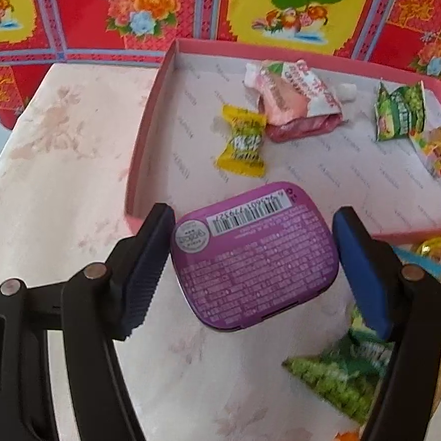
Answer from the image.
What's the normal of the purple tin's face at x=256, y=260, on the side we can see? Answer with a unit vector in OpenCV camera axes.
[-0.06, -0.25, -0.97]
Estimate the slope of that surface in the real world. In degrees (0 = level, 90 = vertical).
13°
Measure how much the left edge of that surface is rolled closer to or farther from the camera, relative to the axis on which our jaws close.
closer by 1°
